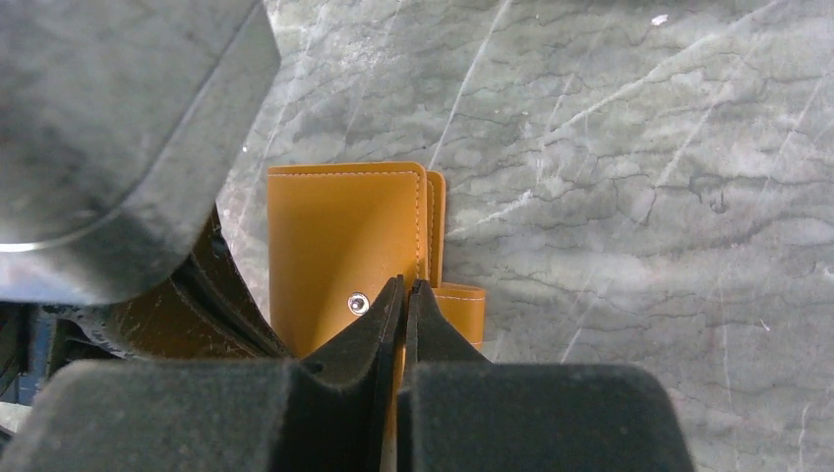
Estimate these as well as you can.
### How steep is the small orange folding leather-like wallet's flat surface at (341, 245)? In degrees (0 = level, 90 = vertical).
0 deg

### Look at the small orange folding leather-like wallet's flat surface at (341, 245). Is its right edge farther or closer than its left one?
closer

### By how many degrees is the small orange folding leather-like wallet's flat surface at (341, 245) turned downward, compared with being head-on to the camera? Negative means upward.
6

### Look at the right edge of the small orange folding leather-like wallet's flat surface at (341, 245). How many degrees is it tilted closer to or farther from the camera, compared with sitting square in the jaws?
closer to the camera by 23 deg

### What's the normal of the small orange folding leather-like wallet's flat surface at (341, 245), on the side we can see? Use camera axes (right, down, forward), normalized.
[-0.41, 0.07, -0.91]

